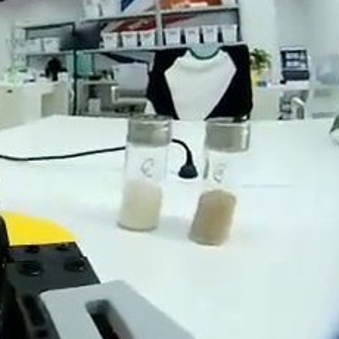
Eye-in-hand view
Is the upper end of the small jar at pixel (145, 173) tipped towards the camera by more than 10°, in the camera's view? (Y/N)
Y
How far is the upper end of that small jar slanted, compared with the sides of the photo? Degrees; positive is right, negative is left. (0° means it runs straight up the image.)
9
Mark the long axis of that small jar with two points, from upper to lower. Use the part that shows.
(151, 116) and (133, 230)
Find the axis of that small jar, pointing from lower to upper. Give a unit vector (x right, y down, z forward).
x=0.13, y=-0.95, z=-0.29
